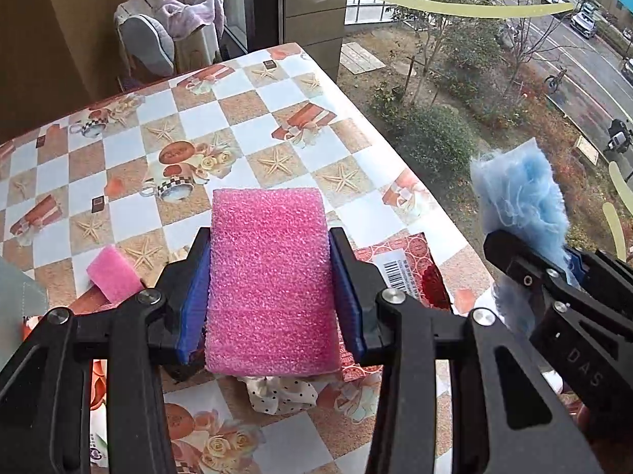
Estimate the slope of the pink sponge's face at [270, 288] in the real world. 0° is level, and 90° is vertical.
7°
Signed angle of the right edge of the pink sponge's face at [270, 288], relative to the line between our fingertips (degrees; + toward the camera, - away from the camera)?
-1
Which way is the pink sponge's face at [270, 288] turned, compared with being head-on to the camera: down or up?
up
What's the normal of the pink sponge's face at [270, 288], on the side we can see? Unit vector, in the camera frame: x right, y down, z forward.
(0.16, -0.32, -0.94)
